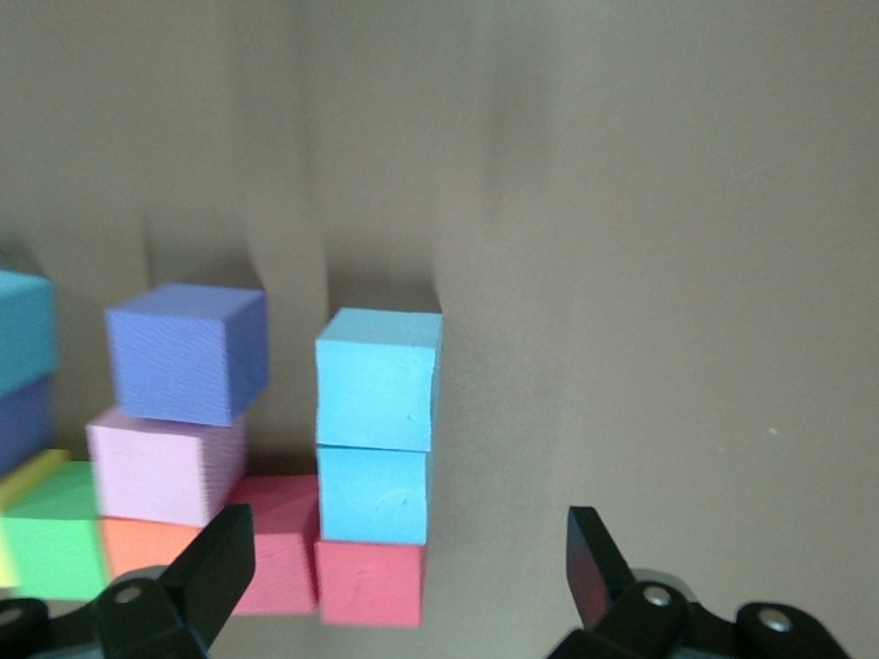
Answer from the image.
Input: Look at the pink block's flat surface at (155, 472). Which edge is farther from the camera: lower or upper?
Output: The lower edge.
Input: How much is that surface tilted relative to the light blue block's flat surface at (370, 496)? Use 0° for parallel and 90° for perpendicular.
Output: 5°.
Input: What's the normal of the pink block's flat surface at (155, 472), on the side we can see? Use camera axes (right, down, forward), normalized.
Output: [-0.07, 0.29, -0.95]
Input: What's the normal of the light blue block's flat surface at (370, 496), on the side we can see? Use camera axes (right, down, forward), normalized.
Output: [-0.05, 0.38, -0.92]
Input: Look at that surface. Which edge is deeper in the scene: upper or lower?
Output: The lower edge.
